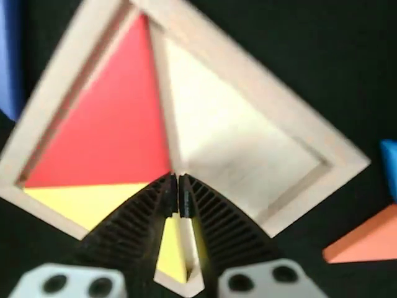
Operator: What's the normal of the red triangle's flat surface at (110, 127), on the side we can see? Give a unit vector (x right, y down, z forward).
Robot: x=-0.02, y=0.49, z=-0.87
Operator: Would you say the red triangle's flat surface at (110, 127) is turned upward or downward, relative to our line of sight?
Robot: Downward
